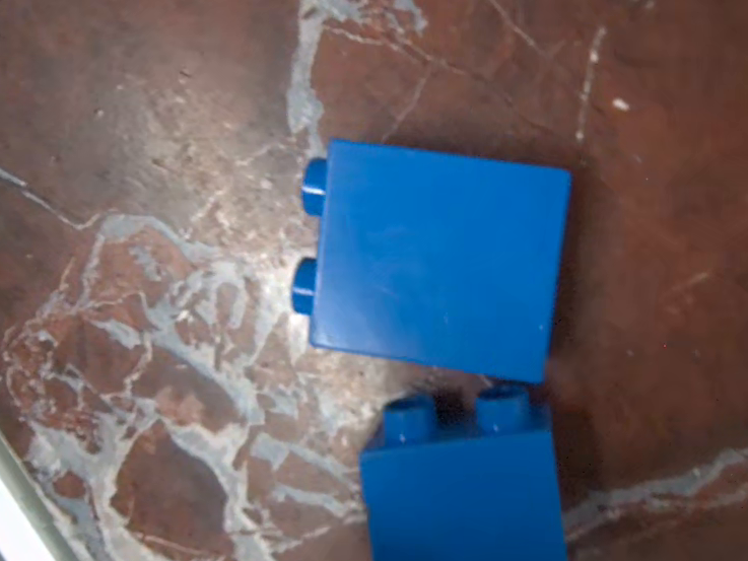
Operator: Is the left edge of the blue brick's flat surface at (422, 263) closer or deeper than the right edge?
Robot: Deeper.
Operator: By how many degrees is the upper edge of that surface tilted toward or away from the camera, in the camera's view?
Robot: Toward by 5 degrees.
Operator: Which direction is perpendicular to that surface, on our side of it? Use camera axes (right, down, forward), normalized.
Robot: [-0.22, 0.12, -0.97]
